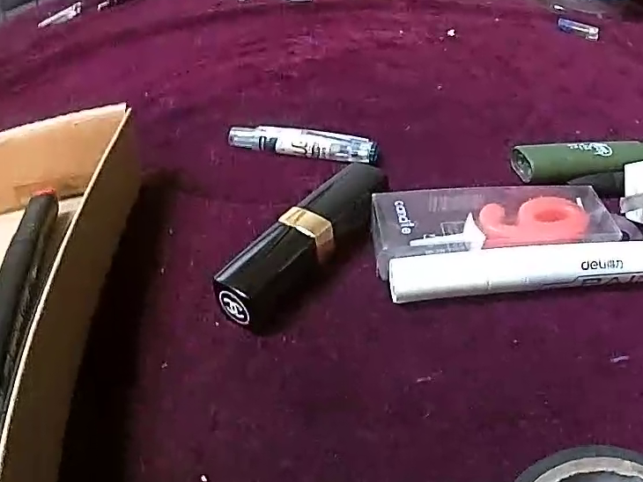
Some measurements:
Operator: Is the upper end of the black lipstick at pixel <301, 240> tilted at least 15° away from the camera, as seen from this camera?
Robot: yes
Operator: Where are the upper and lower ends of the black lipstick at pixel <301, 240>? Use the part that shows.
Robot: <378, 166> and <228, 318>
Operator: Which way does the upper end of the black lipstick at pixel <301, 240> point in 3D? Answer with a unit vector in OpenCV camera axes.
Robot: x=0.58, y=-0.59, z=0.57
